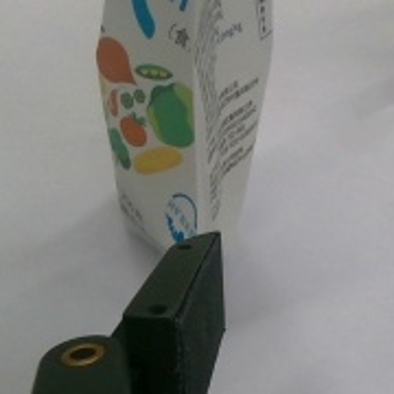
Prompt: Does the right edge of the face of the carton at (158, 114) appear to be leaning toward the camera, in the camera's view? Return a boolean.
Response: true

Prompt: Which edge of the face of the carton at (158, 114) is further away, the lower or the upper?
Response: the lower edge

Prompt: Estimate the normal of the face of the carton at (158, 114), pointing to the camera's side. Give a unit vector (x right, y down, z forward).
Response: (-0.66, 0.38, -0.65)

